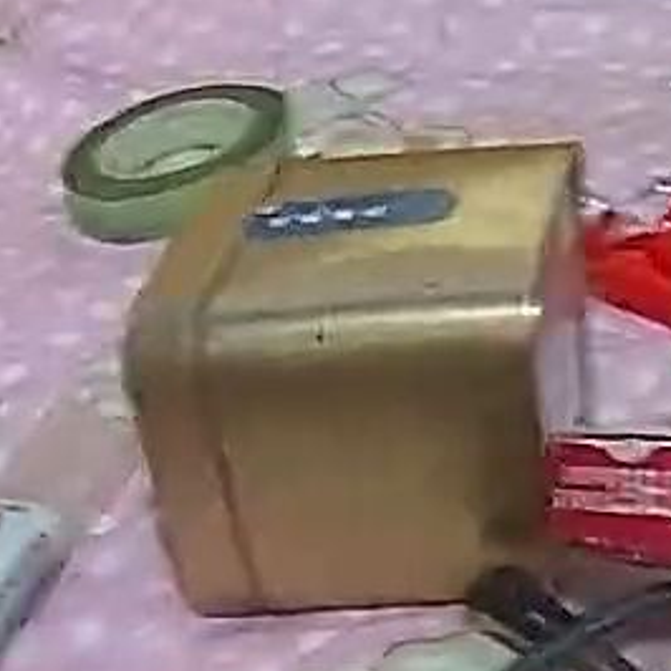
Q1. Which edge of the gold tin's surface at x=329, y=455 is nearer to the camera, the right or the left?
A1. Right.

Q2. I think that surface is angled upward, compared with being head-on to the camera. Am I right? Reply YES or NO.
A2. NO

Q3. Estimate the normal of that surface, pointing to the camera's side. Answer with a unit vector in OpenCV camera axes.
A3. (-0.22, 0.51, -0.83)

